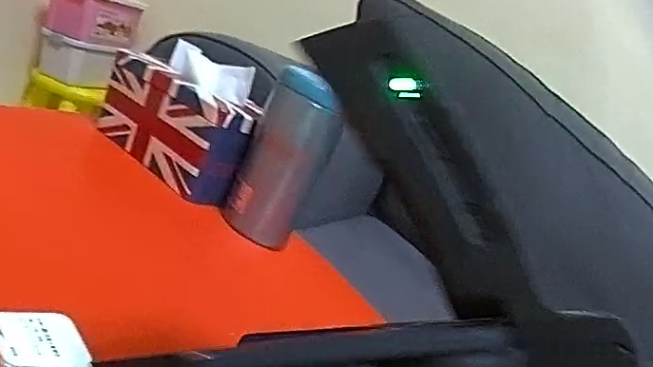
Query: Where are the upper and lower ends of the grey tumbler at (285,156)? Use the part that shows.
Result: (320,75) and (247,237)
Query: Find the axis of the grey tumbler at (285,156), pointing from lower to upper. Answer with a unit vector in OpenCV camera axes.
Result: (0.49, -0.85, -0.19)
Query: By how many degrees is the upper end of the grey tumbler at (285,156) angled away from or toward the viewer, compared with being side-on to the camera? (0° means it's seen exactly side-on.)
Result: 11 deg toward the viewer
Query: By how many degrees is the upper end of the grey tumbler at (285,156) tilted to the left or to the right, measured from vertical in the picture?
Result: 24 deg to the right
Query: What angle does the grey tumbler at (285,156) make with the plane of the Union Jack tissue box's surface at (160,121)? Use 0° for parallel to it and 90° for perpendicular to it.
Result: 1 deg
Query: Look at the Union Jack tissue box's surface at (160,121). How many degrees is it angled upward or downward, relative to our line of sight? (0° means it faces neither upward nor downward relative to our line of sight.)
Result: 8 deg upward
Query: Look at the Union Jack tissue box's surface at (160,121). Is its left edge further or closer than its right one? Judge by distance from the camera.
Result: further
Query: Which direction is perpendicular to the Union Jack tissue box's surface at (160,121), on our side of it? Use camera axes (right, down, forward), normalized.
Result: (-0.54, -0.09, -0.84)
